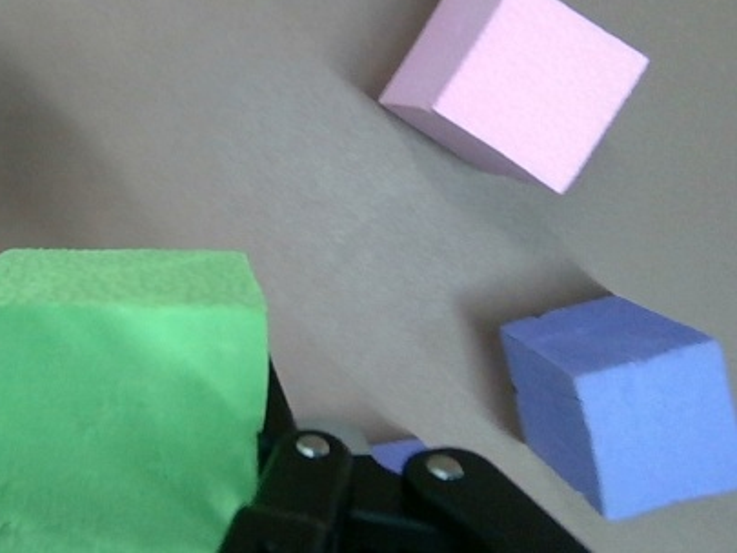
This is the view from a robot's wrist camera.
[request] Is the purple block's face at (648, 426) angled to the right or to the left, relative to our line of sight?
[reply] Right
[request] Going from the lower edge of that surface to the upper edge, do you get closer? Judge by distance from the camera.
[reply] Yes
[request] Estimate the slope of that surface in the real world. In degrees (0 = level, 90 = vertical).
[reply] 1°
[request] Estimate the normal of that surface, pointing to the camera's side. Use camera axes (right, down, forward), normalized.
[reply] [0.28, 0.24, -0.93]
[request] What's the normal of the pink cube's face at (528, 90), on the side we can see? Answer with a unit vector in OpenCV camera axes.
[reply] [0.28, 0.25, -0.93]
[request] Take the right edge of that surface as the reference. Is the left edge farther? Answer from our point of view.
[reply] No
